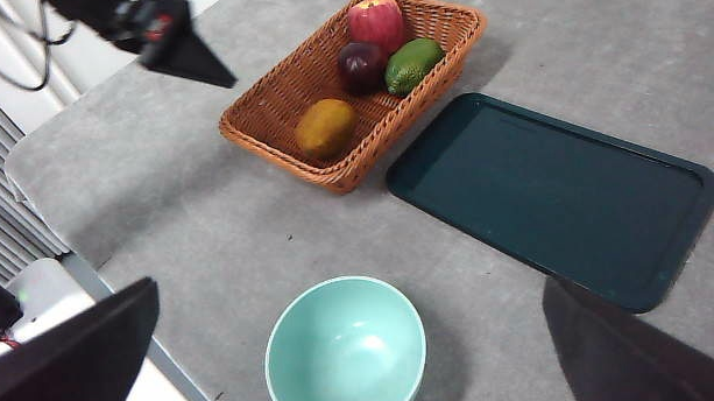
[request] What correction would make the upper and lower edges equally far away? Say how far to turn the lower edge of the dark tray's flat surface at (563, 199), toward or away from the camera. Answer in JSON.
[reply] {"turn": "away", "degrees": 38}
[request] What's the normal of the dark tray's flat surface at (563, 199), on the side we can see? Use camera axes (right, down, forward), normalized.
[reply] x=-0.23, y=-0.61, z=-0.76
